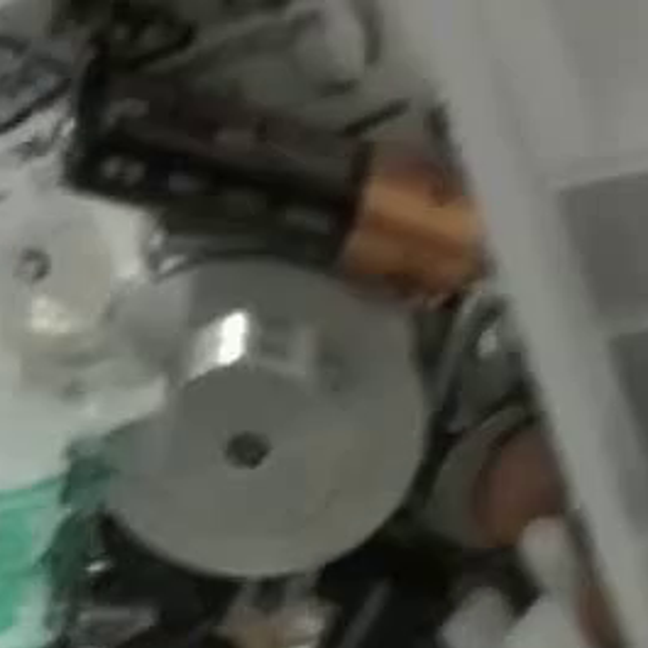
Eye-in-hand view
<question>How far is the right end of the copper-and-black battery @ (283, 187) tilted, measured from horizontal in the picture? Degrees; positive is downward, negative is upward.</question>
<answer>18</answer>
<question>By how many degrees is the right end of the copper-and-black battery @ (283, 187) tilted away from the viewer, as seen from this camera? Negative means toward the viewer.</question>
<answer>7</answer>
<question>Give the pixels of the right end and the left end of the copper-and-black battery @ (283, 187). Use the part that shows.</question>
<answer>(489, 255) and (74, 118)</answer>
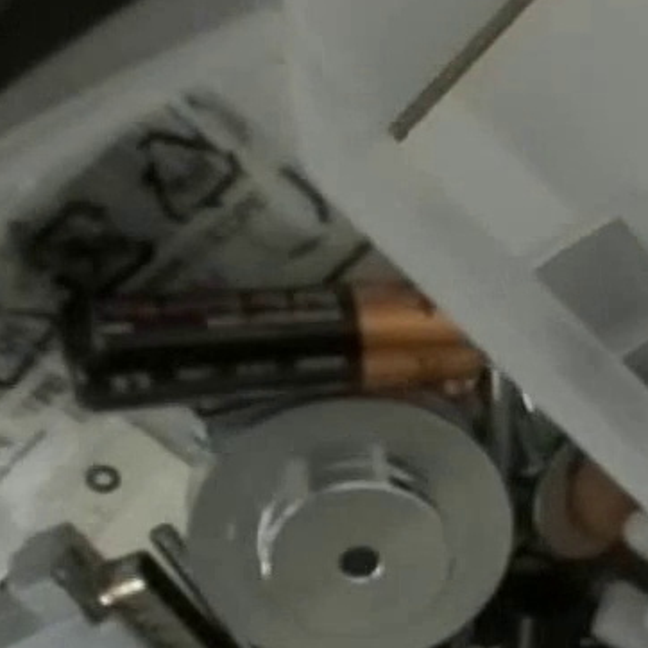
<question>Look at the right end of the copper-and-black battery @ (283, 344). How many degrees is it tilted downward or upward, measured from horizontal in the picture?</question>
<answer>3 deg up.</answer>
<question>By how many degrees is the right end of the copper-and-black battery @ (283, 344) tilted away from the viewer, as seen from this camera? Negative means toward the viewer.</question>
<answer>1</answer>
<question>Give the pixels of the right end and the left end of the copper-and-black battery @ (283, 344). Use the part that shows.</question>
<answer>(480, 334) and (66, 355)</answer>
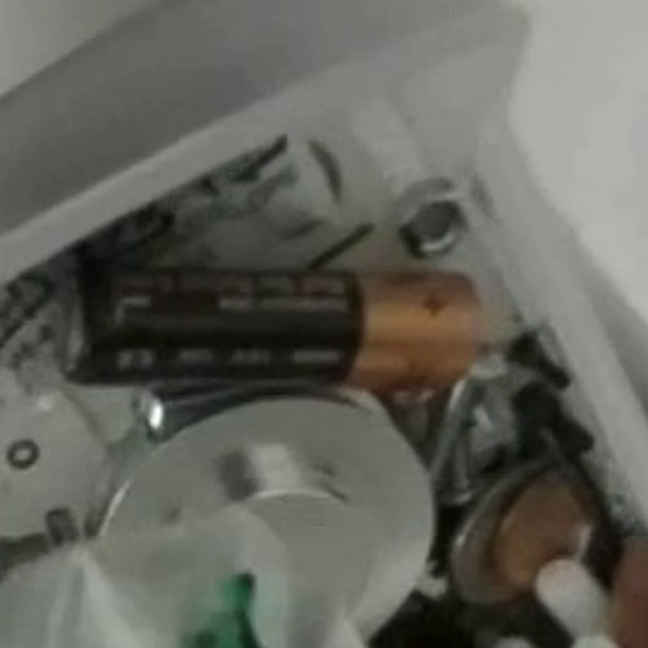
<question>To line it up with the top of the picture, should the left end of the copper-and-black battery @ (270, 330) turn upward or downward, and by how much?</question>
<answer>0 deg.</answer>
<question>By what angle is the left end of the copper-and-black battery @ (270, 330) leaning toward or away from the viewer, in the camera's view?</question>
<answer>19 deg toward.</answer>
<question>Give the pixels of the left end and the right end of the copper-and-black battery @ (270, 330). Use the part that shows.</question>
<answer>(70, 329) and (483, 331)</answer>
